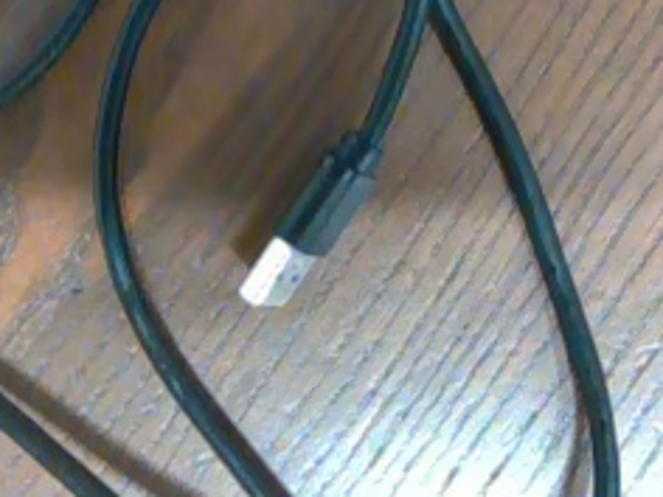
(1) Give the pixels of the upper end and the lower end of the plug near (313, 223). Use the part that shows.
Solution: (369, 141) and (254, 306)
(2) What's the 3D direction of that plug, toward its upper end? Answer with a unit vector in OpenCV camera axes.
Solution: (0.58, -0.82, -0.01)
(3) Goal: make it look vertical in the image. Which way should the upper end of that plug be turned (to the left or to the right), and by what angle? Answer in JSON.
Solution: {"turn": "left", "degrees": 35}
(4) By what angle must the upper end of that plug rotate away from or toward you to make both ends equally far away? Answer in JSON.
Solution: {"turn": "none", "degrees": 0}
